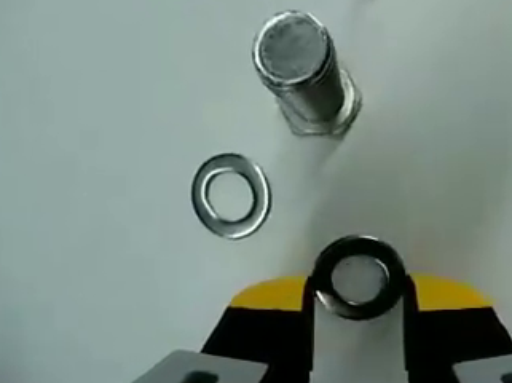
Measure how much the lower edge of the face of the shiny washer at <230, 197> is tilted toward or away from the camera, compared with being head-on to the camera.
away by 6 degrees
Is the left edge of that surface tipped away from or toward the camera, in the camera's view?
away
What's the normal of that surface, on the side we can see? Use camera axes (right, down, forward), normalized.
(-0.29, 0.08, -0.95)
